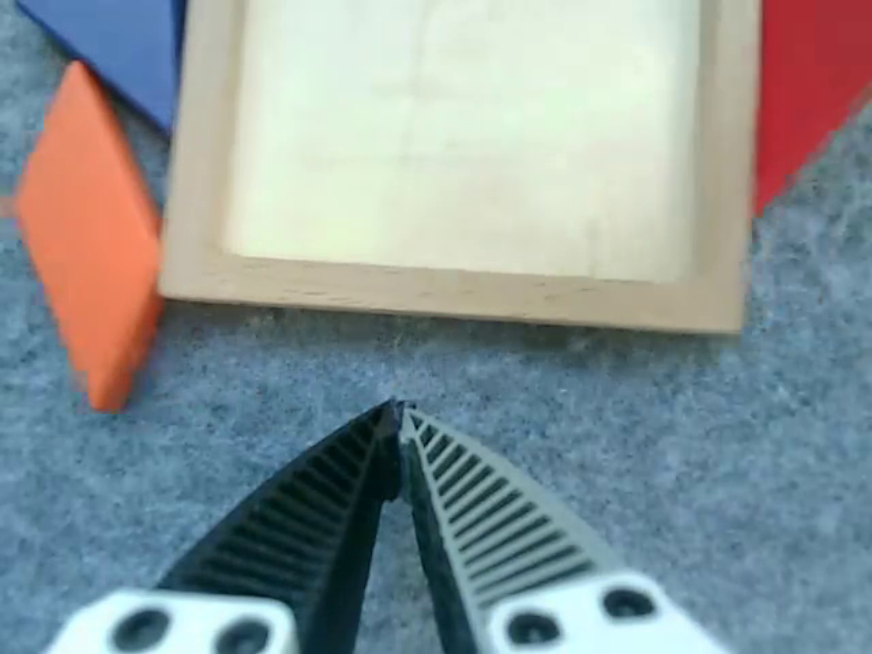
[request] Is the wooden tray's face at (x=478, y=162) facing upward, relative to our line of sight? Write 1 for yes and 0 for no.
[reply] 1
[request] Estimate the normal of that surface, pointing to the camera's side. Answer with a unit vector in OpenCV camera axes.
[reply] x=-0.02, y=-0.09, z=-1.00
